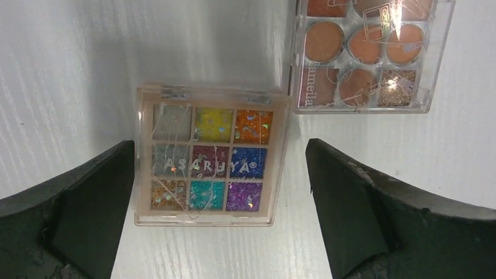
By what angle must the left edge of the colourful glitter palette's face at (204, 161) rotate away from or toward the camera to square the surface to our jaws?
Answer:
Turn it away from the camera by 4°
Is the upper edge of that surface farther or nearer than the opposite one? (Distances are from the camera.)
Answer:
Nearer
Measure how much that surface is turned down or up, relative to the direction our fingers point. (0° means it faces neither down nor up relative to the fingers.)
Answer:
Up by 34°
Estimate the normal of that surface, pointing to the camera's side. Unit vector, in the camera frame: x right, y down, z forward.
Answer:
(0.15, 0.37, -0.92)
